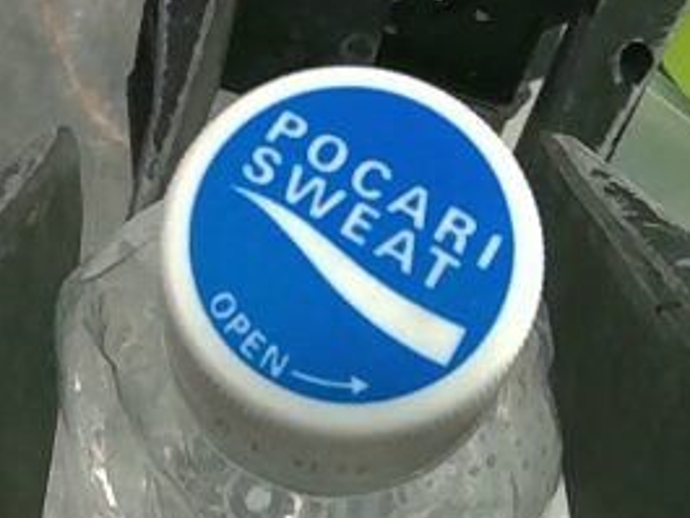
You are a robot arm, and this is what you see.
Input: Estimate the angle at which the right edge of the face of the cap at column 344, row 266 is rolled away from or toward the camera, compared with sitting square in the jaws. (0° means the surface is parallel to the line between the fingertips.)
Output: away from the camera by 1°
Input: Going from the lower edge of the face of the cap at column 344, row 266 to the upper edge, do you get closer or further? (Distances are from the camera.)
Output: further
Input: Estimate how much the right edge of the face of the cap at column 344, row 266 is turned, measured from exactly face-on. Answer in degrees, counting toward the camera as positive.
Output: -1
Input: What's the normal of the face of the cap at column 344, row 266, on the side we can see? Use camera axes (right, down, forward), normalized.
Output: [0.02, -0.37, -0.93]
